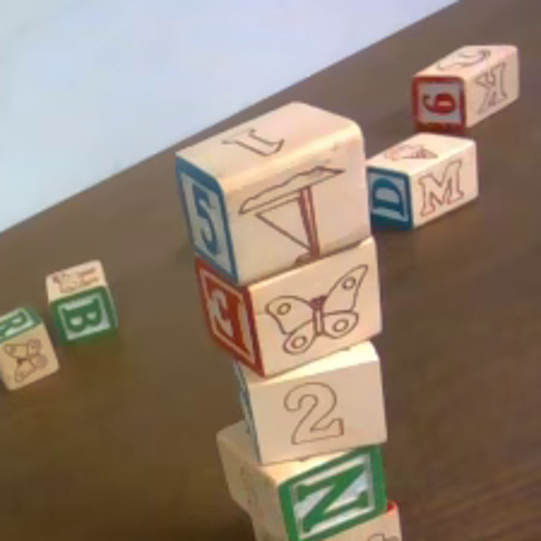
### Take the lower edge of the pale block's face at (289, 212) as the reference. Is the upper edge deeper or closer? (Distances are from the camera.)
Closer

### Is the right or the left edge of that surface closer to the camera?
The left edge

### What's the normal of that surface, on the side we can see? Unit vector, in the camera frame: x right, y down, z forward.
(0.45, 0.40, -0.80)

